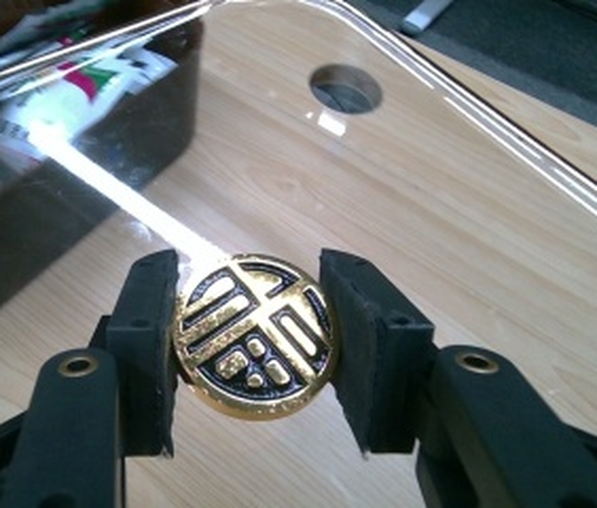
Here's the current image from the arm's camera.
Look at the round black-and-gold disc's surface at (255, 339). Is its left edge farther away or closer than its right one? Closer.
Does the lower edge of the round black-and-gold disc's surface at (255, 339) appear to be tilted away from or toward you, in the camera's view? Toward me.
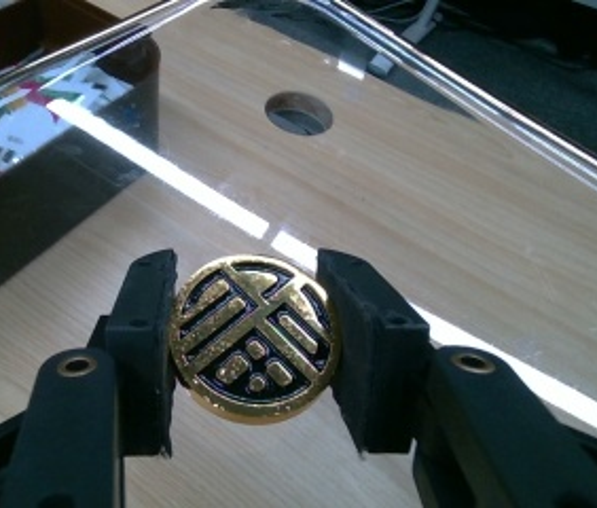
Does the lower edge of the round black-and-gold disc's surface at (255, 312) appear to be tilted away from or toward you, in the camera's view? Toward me.
